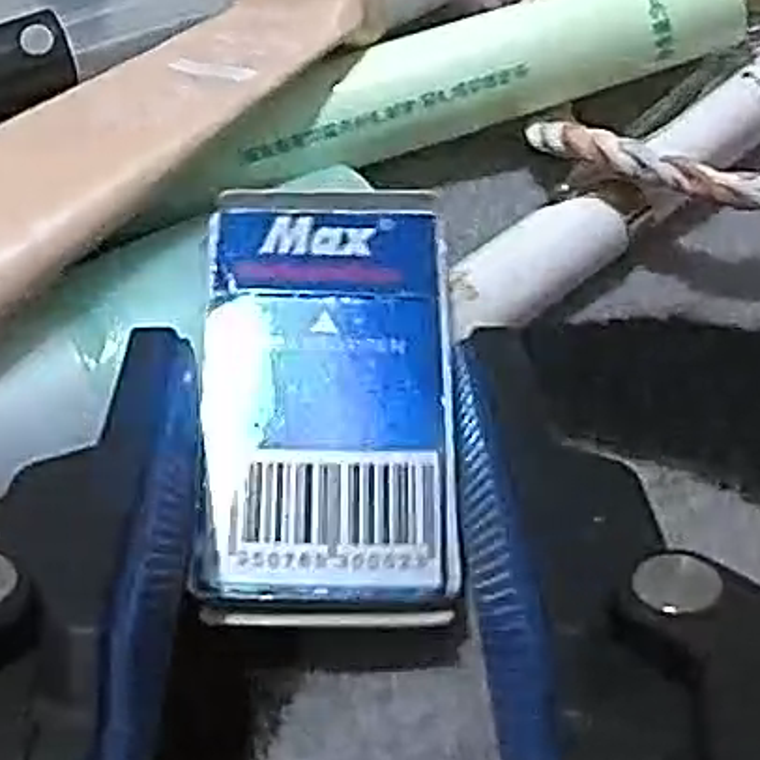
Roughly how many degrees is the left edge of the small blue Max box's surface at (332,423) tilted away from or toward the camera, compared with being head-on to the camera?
3° toward.

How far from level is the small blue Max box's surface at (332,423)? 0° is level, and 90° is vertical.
13°.

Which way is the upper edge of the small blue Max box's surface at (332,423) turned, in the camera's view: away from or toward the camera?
Away.

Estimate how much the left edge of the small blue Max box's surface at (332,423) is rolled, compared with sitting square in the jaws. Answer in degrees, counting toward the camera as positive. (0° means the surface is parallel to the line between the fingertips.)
2

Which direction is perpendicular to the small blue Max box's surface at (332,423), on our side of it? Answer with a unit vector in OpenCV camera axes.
x=0.09, y=-0.35, z=-0.93

